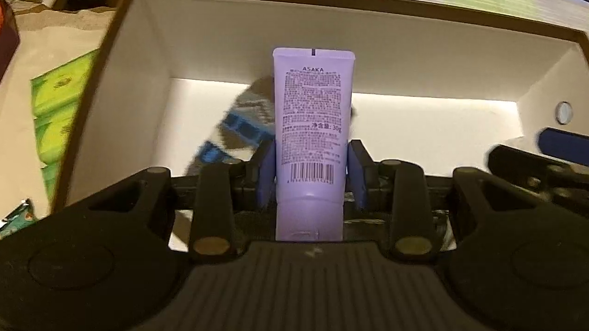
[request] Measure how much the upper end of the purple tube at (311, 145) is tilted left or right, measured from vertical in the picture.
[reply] 2 deg right
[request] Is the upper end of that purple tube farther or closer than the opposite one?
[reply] Farther
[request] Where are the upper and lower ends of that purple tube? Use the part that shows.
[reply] (315, 48) and (308, 241)
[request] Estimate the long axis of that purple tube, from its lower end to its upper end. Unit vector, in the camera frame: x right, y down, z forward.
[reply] (0.05, -0.98, 0.22)
